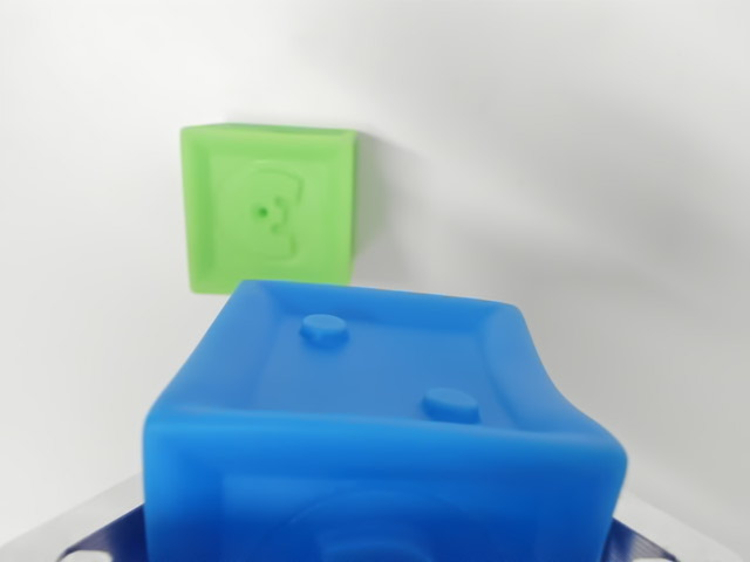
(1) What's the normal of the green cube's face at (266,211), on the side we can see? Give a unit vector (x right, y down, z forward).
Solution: [-0.04, 0.29, -0.96]
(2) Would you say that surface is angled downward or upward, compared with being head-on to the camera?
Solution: Down
